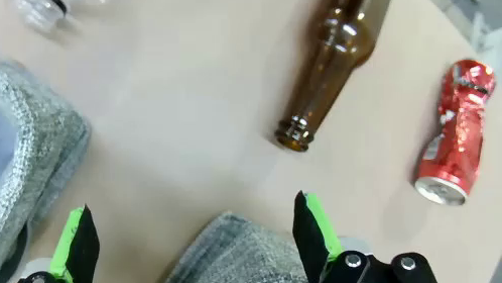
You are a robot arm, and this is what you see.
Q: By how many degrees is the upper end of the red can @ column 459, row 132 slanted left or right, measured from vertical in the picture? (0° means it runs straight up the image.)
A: right by 11°
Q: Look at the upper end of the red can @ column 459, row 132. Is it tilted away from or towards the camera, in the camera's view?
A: away
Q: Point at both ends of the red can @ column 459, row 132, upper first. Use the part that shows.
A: column 469, row 59 and column 442, row 204
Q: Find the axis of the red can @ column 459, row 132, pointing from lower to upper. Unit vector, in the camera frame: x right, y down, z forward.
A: [0.39, -0.89, 0.24]
